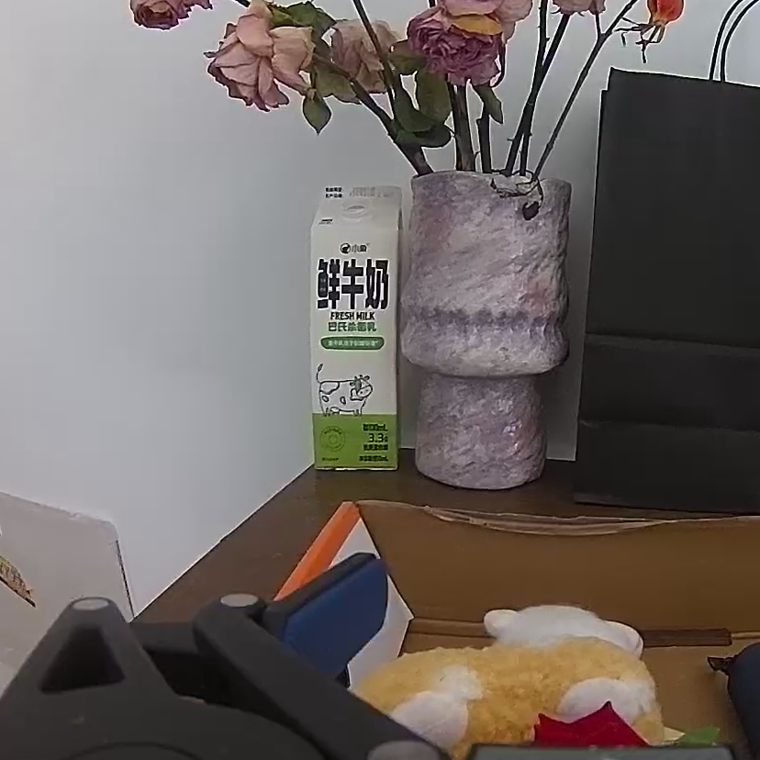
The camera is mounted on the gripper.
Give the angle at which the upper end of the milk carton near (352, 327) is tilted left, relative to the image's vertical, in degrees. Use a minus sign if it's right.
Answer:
-2
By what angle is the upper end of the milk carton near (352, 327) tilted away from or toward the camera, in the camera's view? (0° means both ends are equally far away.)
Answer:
8° toward
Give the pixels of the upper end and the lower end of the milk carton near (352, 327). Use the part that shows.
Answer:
(360, 185) and (352, 469)
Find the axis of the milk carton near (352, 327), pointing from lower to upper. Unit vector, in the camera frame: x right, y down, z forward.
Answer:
(0.02, -0.98, -0.20)
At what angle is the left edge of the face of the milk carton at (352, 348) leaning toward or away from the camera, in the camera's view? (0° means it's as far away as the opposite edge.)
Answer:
8° away
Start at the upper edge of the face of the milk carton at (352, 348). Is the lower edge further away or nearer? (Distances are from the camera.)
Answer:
Further away
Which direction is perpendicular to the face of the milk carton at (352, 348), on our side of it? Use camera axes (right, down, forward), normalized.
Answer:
(-0.10, 0.20, -0.98)
